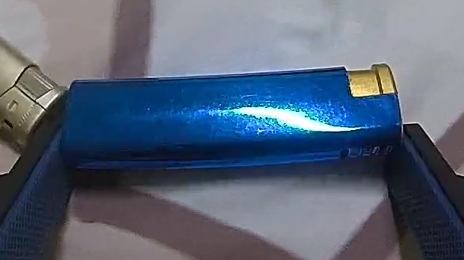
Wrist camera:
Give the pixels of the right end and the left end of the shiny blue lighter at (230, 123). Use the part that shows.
(401, 111) and (59, 124)
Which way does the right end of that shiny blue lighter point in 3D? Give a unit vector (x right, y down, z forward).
(1.00, -0.04, -0.02)
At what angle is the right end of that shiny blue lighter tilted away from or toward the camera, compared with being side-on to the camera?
1 degree toward
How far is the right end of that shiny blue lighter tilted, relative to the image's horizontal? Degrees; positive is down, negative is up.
-2
